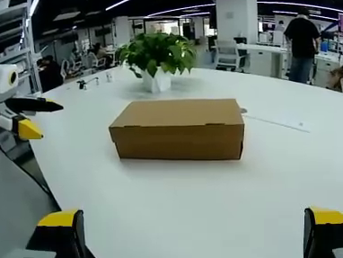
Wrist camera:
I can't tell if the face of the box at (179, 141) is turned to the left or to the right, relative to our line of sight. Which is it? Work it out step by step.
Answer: Normal (right, down, forward): [-0.18, 0.51, -0.84]
Result: left
